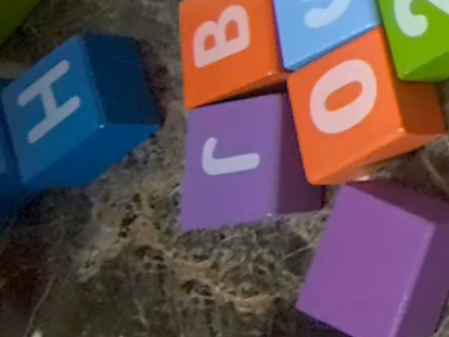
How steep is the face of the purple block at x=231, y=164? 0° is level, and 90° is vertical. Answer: 0°
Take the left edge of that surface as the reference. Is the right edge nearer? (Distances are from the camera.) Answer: yes
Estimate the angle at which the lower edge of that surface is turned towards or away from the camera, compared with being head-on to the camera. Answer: 2° towards the camera
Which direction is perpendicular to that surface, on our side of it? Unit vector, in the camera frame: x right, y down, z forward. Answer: (-0.77, -0.03, -0.64)
